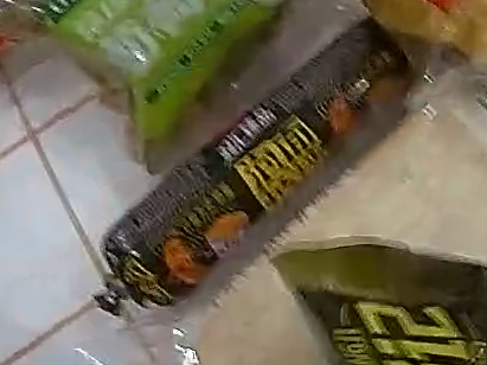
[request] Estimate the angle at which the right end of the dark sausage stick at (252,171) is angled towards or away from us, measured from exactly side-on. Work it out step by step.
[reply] Ends: right (399,48); left (110,298)
Axis, left to right (right, down, forward): (0.76, -0.64, 0.12)
Result: away by 8 degrees
